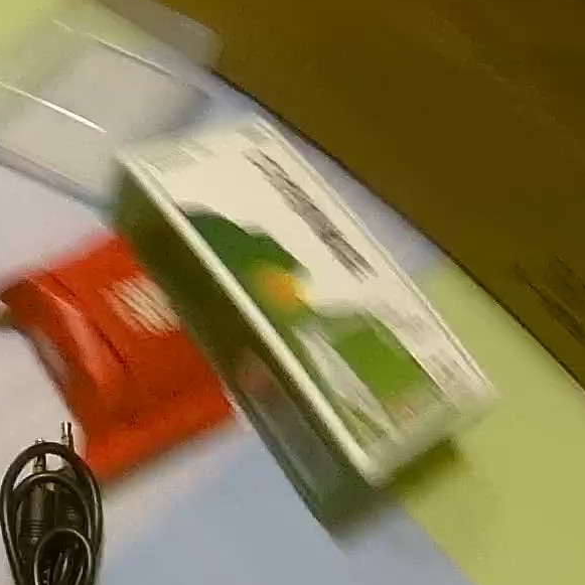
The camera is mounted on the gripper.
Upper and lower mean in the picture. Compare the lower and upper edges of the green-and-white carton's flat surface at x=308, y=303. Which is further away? Upper
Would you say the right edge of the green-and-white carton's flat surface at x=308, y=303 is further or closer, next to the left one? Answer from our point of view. Further
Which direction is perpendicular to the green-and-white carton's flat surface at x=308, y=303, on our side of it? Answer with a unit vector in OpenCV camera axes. x=0.32, y=-0.59, z=-0.74
